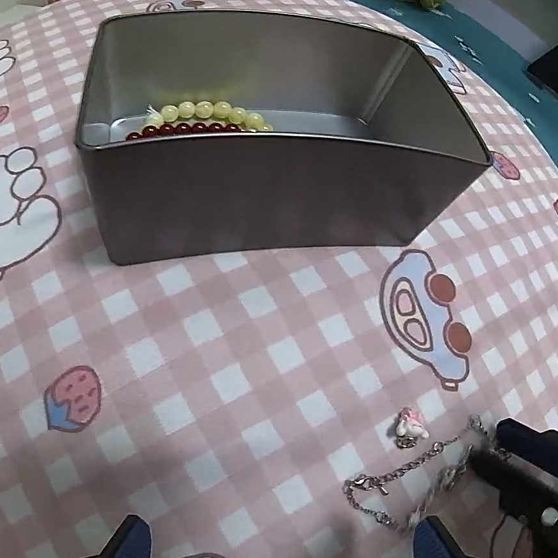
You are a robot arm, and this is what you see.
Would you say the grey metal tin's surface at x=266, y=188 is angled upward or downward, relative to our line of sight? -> Downward
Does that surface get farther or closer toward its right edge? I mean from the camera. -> Farther
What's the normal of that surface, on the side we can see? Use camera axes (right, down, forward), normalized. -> [0.19, 0.89, -0.41]
